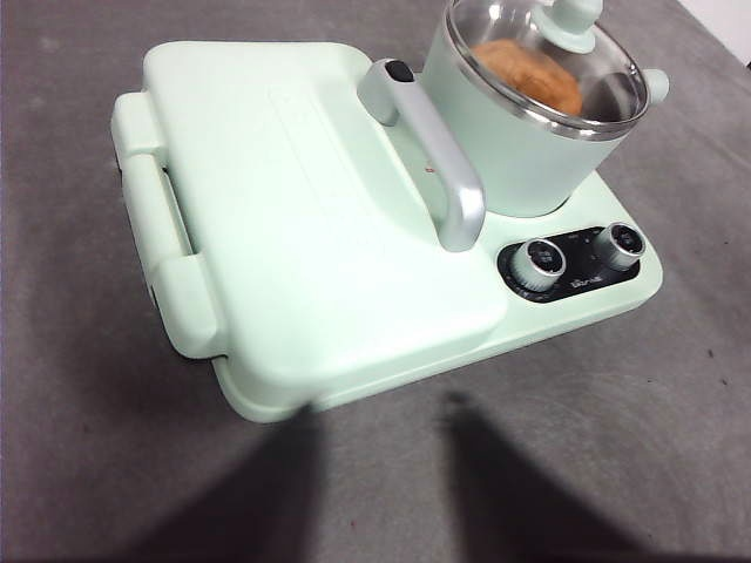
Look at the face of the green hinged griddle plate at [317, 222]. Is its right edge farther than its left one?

Yes.

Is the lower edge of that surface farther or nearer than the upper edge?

Nearer.

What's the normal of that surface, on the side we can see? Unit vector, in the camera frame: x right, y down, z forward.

x=0.26, y=-0.55, z=-0.79

